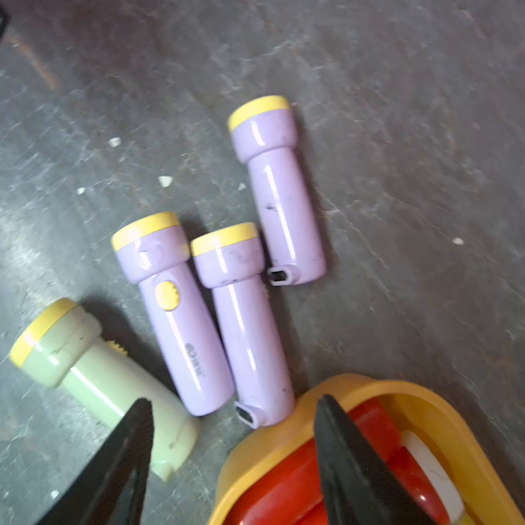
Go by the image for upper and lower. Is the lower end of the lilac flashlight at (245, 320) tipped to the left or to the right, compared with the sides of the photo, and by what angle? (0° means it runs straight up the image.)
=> 17 degrees to the right.
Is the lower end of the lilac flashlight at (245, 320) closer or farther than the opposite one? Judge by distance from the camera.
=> Farther.
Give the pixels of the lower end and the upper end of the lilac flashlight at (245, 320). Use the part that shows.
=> (276, 423) and (217, 230)
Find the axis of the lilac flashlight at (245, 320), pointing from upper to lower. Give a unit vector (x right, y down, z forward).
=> (0.31, 0.95, 0.10)
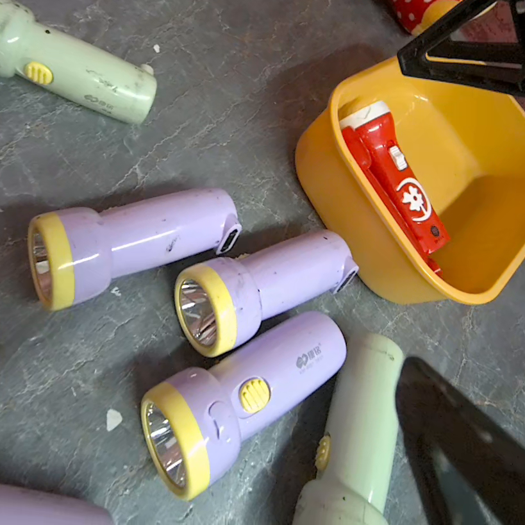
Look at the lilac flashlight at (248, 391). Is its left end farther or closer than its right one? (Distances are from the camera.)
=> Closer.
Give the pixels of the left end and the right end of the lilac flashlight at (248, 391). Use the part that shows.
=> (153, 460) and (336, 326)
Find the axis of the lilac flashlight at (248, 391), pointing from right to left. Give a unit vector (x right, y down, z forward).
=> (-0.68, 0.33, -0.66)
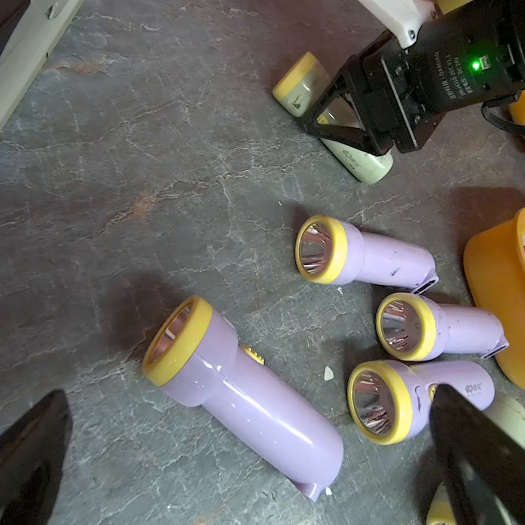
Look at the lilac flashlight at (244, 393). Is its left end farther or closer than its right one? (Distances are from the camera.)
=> Closer.
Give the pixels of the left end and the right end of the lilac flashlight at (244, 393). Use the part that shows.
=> (164, 323) and (337, 475)
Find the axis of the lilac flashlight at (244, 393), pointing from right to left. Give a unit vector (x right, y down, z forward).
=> (-0.68, -0.64, -0.36)
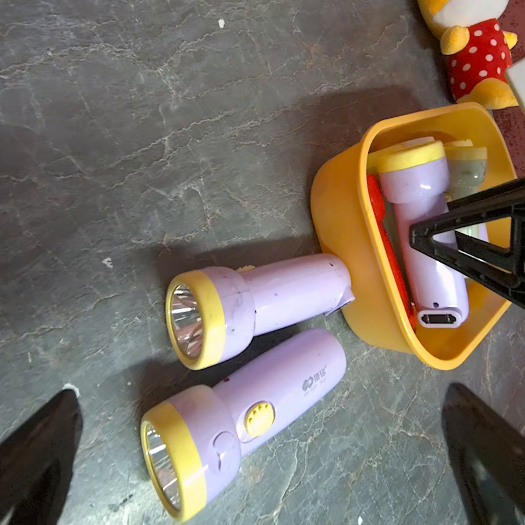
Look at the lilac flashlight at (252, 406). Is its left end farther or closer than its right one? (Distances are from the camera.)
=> Closer.
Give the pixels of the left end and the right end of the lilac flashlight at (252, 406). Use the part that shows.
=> (152, 481) and (338, 342)
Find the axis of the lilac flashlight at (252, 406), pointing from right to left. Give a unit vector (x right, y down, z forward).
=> (-0.72, 0.27, -0.64)
